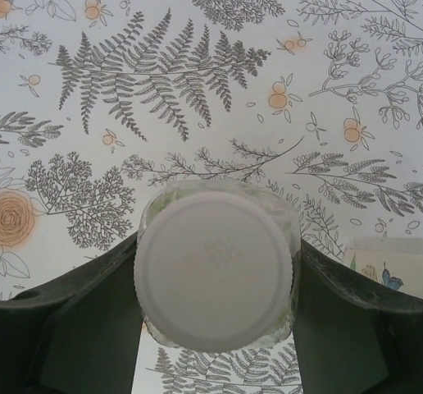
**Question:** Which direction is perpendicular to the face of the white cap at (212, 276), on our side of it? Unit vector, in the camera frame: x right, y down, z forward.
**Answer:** x=-0.06, y=-0.10, z=-0.99

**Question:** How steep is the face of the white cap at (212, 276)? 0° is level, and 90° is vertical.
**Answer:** 0°.

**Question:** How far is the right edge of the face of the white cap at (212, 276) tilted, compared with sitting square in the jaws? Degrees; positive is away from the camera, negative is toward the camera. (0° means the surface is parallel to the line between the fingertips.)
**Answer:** -2

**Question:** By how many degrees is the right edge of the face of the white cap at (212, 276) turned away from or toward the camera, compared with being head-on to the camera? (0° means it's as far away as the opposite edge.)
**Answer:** 3° toward.

